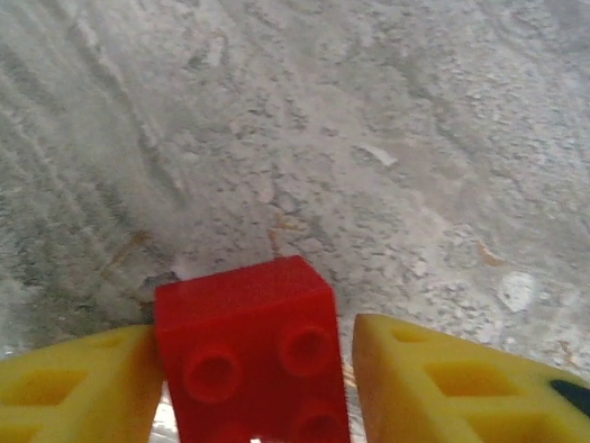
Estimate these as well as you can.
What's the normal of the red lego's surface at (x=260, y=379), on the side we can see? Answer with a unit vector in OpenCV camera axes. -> [0.24, 0.21, -0.95]
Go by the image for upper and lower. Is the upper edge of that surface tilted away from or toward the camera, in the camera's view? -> Toward.
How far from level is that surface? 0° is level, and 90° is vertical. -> 5°.
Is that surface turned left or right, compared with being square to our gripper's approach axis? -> Right.
